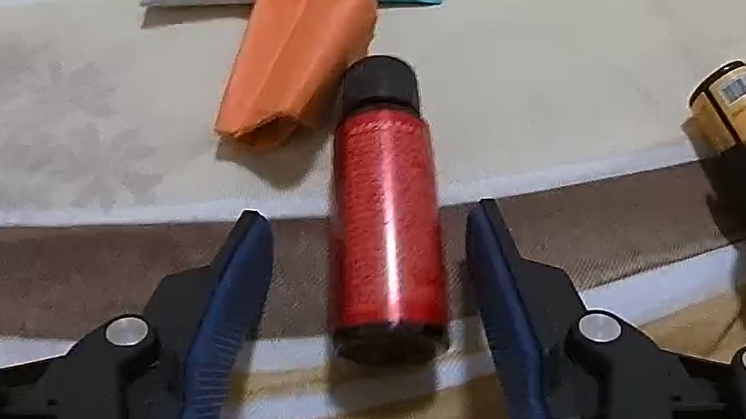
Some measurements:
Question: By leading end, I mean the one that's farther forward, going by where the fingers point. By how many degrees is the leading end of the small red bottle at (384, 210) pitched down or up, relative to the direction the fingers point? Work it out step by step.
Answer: Ends: upper (381, 55); lower (386, 365)
Axis, lower to upper (right, down, forward): (-0.01, -0.88, 0.48)
Fingers: (-0.03, -0.47, 0.88)
Result: 33° up

